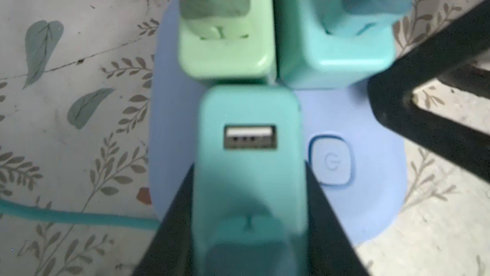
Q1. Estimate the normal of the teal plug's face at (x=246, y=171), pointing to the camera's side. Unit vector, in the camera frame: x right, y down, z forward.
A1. x=0.04, y=0.07, z=-1.00

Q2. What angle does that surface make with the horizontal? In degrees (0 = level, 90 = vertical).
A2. 3 degrees

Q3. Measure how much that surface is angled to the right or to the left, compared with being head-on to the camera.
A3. 3 degrees to the right

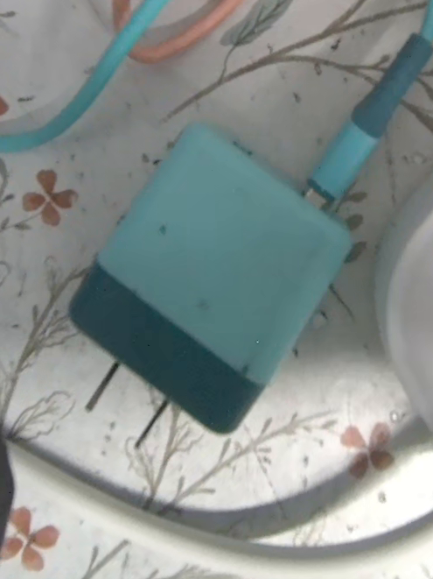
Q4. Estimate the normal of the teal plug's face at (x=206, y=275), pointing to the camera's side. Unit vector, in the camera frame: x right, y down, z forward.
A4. x=-0.14, y=0.20, z=-0.97

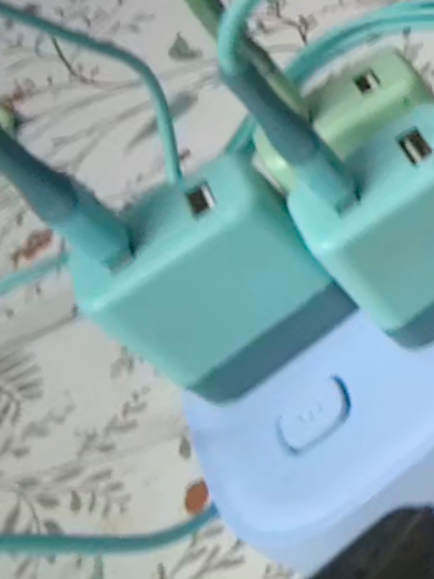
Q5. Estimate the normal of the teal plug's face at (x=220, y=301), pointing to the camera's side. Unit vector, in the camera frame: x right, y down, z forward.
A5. x=0.21, y=0.57, z=-0.79

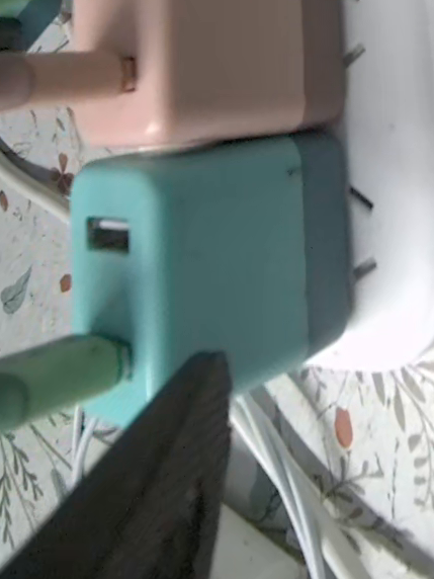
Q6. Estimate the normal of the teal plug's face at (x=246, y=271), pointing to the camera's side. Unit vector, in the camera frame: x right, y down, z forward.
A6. x=0.65, y=0.13, z=-0.75

